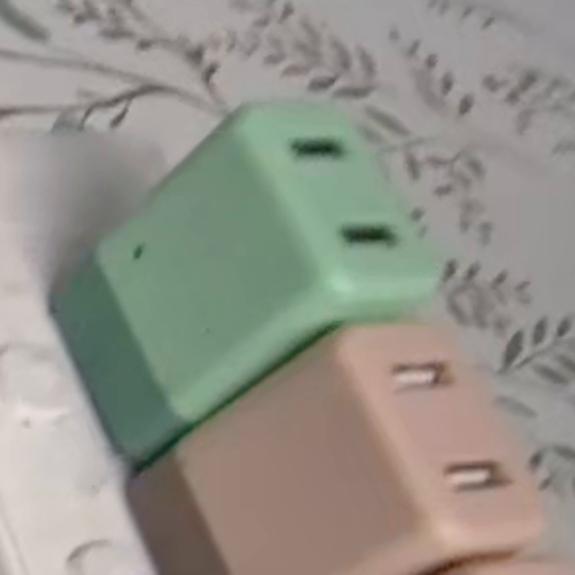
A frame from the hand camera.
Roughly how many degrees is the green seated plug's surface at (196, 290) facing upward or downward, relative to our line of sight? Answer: 2 deg up
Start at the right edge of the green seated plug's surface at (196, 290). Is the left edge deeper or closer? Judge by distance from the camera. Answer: deeper
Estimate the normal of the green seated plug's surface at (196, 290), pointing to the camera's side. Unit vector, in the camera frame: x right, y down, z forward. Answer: (-0.63, -0.03, -0.78)
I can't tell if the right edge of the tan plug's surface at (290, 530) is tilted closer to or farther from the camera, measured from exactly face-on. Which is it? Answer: closer
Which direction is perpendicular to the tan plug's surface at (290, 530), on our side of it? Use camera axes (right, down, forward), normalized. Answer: (-0.62, -0.04, -0.79)
